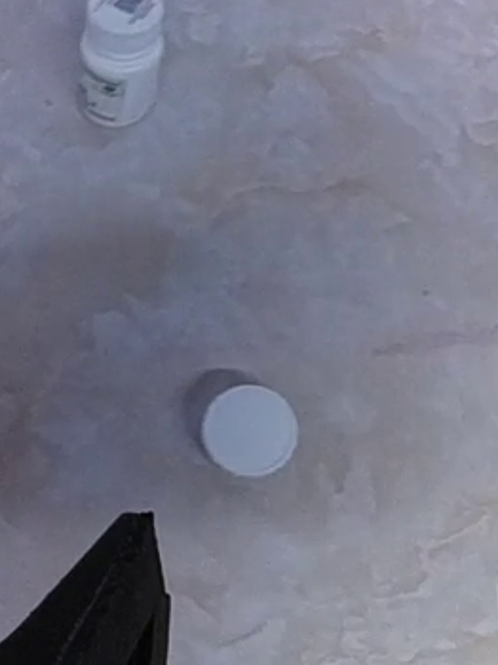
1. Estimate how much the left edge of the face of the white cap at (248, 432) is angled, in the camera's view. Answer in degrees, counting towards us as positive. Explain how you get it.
Normal (right, down, forward): (0.08, -0.25, -0.96)
Result: 4
